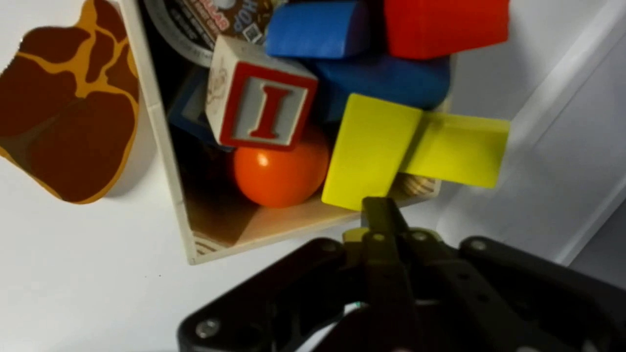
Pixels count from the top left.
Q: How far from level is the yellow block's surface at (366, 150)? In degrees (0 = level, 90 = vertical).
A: 23 degrees
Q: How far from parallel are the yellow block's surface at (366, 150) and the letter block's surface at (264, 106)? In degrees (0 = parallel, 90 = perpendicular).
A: 29 degrees
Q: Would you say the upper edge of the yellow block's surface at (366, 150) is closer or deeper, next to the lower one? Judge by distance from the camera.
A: closer
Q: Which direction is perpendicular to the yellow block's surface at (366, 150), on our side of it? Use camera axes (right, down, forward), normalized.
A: x=-0.03, y=0.50, z=-0.87
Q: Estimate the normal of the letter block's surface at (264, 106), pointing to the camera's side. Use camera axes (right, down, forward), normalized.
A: x=0.45, y=0.51, z=-0.74
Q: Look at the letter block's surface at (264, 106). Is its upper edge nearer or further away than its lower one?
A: nearer
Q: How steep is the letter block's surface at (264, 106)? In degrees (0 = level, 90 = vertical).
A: 10 degrees
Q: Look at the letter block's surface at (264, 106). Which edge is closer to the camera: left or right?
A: the left edge
